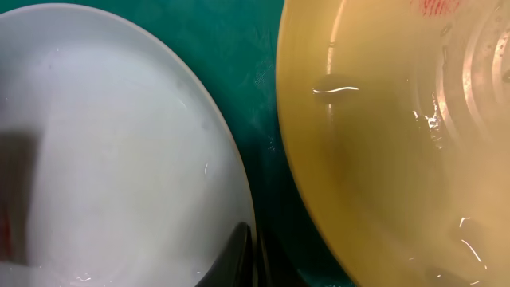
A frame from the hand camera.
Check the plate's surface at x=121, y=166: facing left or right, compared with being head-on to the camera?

Left

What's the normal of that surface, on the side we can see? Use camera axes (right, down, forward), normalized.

(-0.23, 0.02, -0.97)

